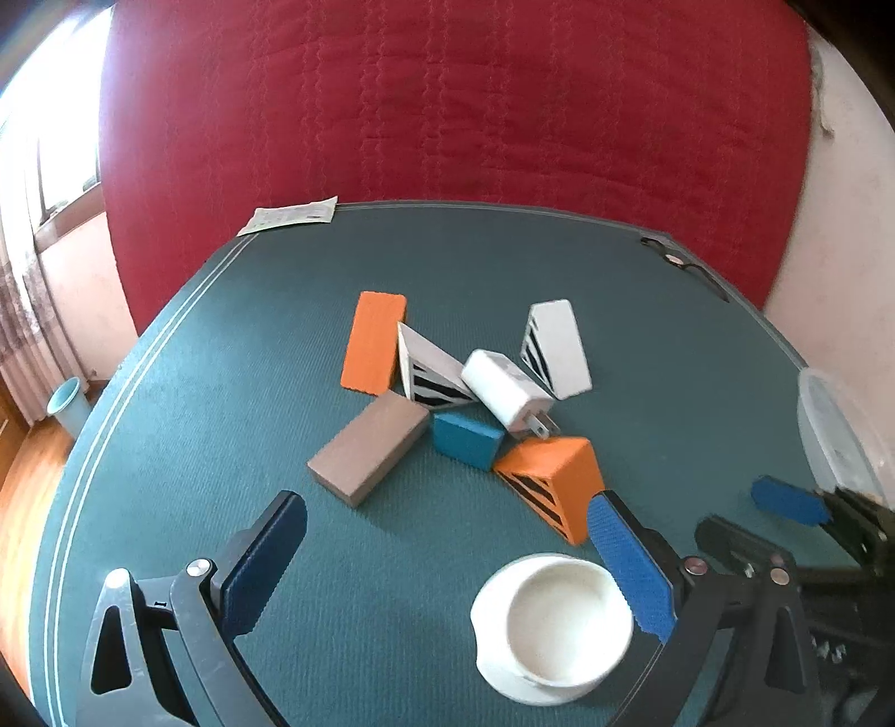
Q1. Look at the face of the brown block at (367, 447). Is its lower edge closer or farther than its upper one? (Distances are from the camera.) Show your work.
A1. Normal (right, down, forward): [0.06, -0.73, -0.68]
Result: closer

